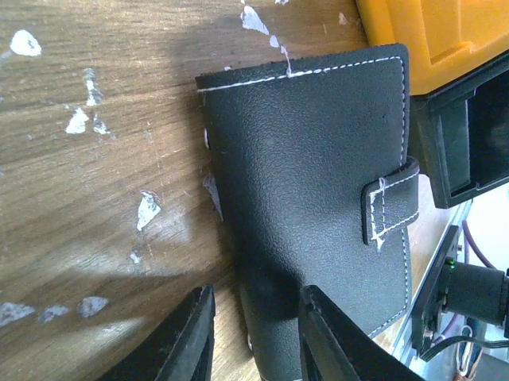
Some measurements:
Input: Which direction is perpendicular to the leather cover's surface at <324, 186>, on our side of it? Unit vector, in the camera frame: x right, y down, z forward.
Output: x=0.49, y=0.23, z=-0.84
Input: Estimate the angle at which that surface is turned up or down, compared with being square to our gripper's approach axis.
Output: 9° up
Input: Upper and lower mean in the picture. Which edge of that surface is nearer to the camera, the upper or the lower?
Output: The upper edge
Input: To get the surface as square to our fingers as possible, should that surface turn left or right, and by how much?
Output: Turn it 29° left
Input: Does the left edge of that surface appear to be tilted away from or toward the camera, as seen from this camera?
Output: Toward the camera
